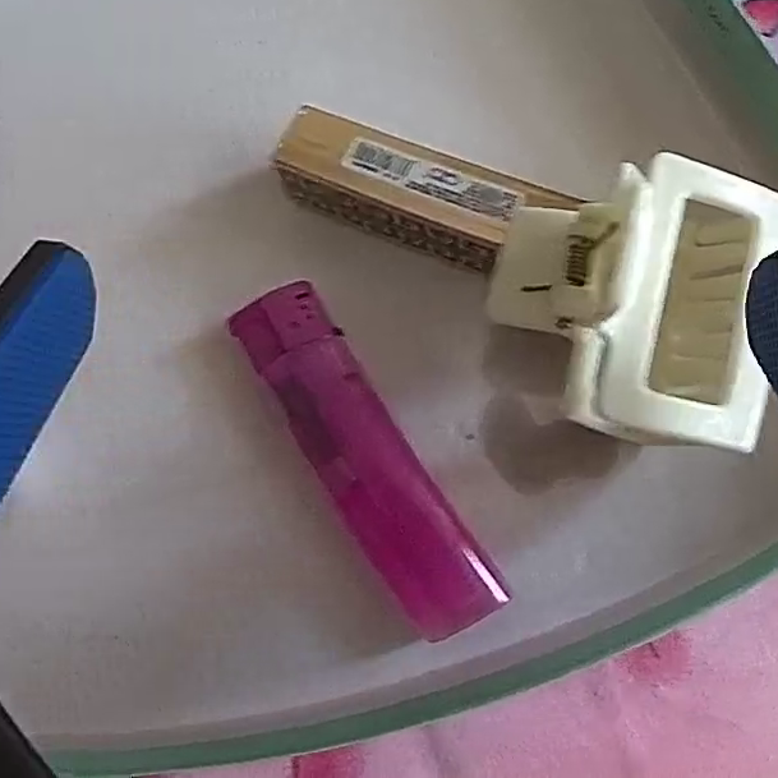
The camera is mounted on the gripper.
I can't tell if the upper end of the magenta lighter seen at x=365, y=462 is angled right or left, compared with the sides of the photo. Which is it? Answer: left
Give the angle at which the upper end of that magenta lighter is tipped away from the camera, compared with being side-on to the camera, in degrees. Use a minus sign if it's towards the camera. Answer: 3
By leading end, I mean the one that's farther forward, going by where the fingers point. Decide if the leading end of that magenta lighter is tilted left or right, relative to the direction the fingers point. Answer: left
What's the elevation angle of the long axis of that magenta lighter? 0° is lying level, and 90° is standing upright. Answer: 4°
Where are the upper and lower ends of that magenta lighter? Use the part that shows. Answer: x=274, y=289 and x=465, y=628
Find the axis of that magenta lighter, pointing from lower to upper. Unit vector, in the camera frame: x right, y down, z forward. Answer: (-0.47, -0.87, 0.12)
